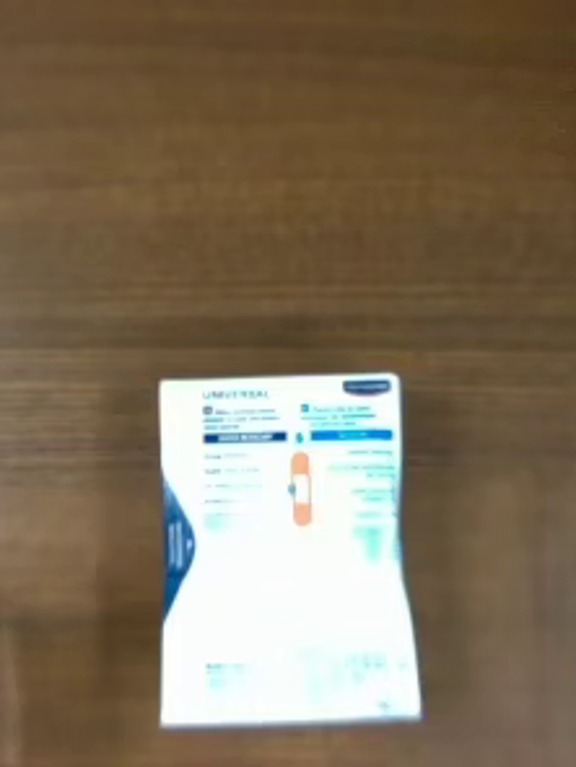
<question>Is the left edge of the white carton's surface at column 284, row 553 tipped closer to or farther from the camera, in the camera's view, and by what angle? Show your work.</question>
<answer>Normal (right, down, forward): [0.04, -0.16, -0.99]
Result: 2 degrees closer</answer>
